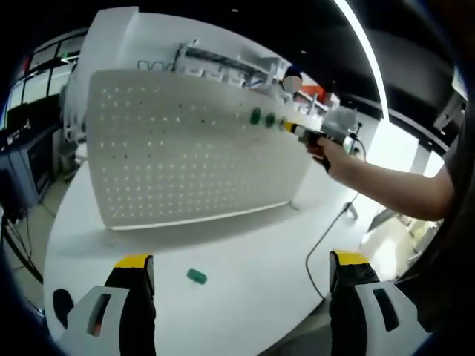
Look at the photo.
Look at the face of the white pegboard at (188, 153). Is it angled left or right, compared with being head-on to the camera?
Right.
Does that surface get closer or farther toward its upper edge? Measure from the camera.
Closer.
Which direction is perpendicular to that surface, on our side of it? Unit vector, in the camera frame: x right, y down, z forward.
[0.49, 0.50, -0.71]
